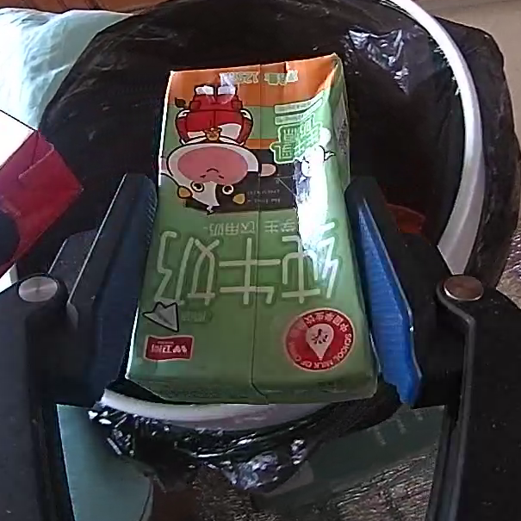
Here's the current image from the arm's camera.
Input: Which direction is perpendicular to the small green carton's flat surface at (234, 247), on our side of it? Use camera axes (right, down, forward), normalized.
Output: x=-0.15, y=-0.39, z=-0.91
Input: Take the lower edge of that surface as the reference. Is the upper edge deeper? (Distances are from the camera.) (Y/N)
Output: Y
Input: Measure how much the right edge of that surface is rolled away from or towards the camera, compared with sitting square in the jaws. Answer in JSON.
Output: {"direction": "towards", "degrees": 10}
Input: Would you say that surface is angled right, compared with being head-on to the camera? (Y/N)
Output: N
